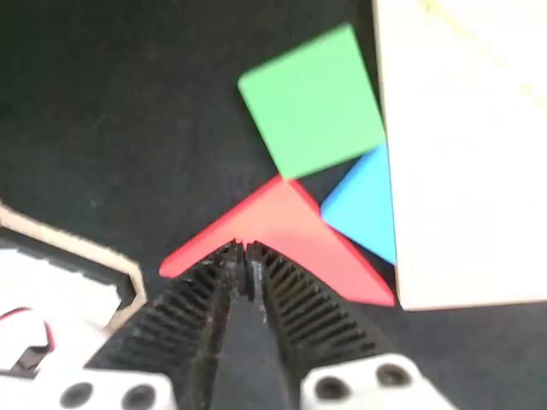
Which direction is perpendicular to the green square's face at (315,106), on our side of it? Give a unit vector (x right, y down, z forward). x=-0.07, y=0.49, z=-0.87
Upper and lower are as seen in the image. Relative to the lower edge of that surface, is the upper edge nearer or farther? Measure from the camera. nearer
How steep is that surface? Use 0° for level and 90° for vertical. 2 degrees
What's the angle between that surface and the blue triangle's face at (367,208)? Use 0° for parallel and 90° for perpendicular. 1 degree
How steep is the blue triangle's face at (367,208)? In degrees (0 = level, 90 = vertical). 2 degrees
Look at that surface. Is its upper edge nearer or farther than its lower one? nearer
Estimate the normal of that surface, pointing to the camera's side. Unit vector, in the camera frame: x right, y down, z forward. x=-0.06, y=0.49, z=-0.87
